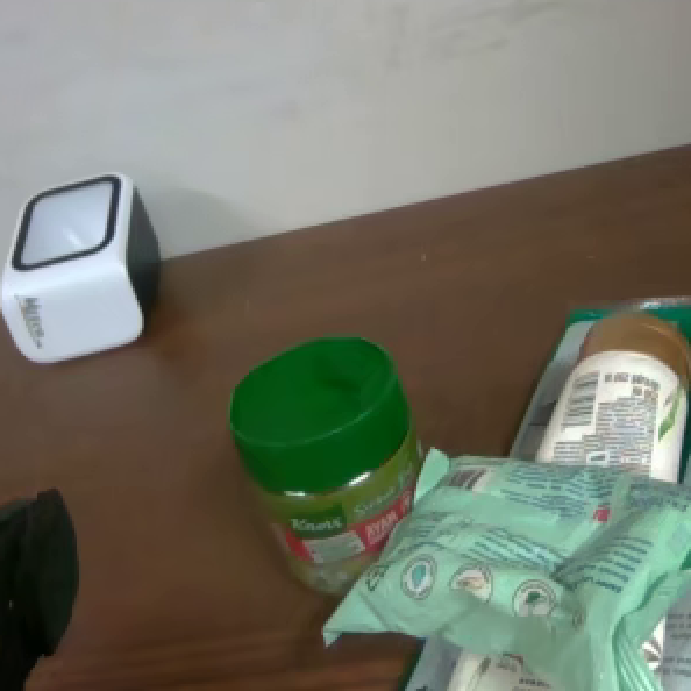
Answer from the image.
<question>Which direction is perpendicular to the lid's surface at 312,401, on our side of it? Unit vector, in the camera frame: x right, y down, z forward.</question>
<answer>(-0.25, -0.79, -0.57)</answer>
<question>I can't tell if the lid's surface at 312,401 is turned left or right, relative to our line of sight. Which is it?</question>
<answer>Left.</answer>
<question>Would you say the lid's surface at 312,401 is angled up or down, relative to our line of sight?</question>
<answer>Up.</answer>
